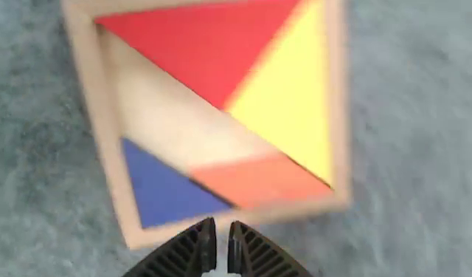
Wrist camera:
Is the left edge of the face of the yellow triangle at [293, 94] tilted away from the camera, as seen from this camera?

no

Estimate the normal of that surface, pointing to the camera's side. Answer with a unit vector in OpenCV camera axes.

[0.13, 0.16, -0.98]

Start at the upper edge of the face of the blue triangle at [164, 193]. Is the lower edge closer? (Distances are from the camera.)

no

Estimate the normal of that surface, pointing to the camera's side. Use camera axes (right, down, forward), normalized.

[0.12, 0.13, -0.98]

